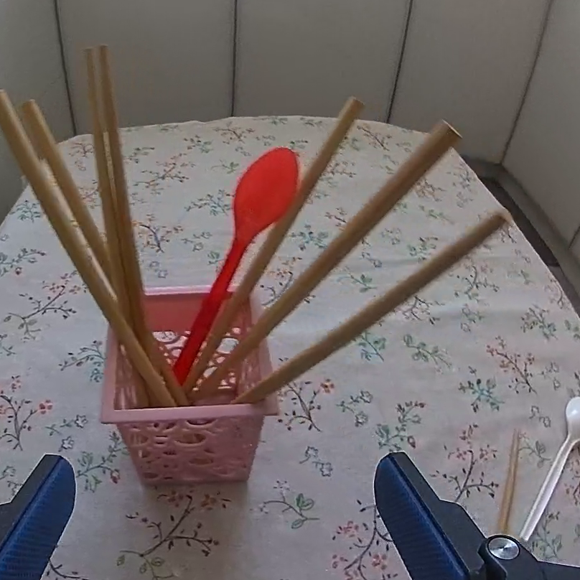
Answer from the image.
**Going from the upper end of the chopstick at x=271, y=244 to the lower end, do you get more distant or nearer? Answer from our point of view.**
more distant

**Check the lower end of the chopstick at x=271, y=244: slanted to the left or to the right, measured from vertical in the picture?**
left

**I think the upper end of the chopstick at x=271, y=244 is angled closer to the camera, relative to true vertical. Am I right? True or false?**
false

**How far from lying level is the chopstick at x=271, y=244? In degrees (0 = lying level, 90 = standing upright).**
51°

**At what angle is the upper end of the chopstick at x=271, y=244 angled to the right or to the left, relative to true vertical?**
right by 28°

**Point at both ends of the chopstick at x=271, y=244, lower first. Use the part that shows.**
x=183, y=390 and x=359, y=101

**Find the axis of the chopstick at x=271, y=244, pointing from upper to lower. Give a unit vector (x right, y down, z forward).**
x=-0.53, y=0.83, z=0.19

